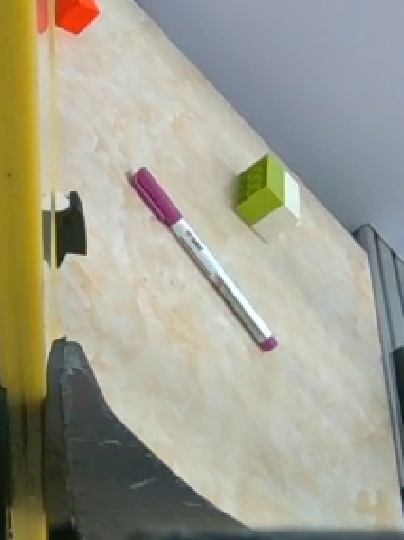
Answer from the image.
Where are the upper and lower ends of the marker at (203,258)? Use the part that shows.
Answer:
(135,172) and (273,348)
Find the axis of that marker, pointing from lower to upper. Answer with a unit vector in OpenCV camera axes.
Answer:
[-0.60, -0.79, -0.09]
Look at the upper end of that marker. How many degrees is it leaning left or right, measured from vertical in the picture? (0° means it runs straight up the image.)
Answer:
38° left.
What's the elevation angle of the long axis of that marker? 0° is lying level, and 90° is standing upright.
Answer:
0°.
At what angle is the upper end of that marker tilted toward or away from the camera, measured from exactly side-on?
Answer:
5° toward.
